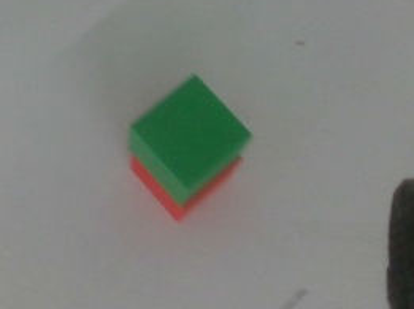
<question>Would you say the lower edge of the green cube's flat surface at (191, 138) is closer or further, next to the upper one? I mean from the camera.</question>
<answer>Closer.</answer>
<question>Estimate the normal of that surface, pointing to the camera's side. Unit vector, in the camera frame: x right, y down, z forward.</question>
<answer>x=0.11, y=-0.20, z=-0.97</answer>
